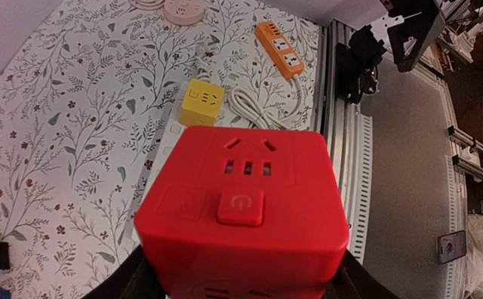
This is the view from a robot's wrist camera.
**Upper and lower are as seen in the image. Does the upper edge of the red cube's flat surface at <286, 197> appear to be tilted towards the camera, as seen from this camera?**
nope

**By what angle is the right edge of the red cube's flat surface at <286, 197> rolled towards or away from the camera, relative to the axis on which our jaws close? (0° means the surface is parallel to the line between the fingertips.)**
0°

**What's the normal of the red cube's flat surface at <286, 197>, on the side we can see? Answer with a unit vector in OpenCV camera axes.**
x=0.01, y=-0.82, z=-0.57

